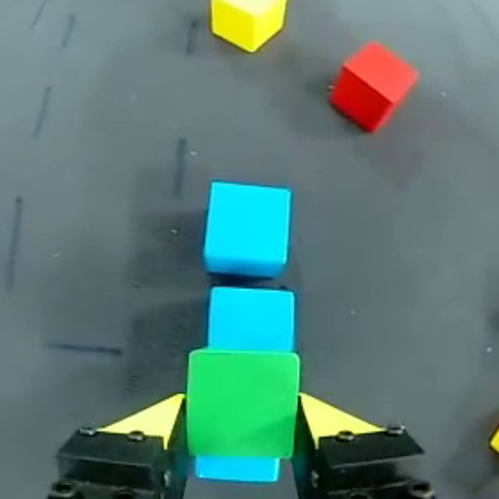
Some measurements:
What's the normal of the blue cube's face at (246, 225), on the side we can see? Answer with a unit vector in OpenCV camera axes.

x=0.06, y=-0.24, z=-0.97

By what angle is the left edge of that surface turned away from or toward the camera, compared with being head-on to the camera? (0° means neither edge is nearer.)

Toward by 3 deg.

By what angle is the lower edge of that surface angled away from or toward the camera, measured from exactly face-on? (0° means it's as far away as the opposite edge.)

Toward by 18 deg.

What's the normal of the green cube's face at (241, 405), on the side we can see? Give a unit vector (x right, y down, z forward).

x=0.02, y=-0.23, z=-0.97

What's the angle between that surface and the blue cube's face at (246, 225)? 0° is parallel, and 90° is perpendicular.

3 deg.

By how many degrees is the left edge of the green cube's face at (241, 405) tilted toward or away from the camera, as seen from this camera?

0 deg.

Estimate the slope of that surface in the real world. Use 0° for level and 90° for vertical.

3 deg.

